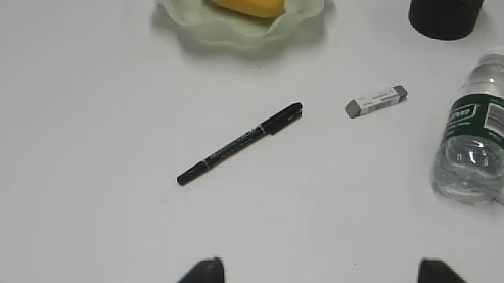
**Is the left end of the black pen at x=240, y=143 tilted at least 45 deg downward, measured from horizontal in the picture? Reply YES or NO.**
NO

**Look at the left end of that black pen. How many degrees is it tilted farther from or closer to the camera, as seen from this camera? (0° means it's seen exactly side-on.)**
20 deg closer

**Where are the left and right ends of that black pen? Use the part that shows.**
x=177, y=181 and x=302, y=106

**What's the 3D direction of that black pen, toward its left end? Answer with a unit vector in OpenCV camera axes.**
(-0.80, 0.48, -0.35)

